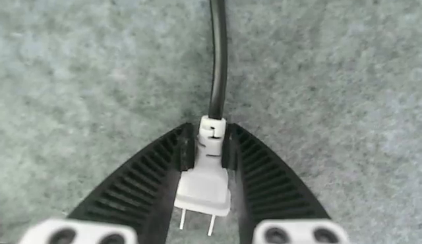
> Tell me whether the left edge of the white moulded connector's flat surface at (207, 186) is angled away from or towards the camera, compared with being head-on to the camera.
Away from the camera
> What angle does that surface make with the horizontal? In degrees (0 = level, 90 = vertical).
12°
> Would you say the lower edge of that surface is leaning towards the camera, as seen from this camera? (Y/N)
N
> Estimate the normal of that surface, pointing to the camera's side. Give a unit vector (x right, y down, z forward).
[-0.12, 0.26, -0.96]
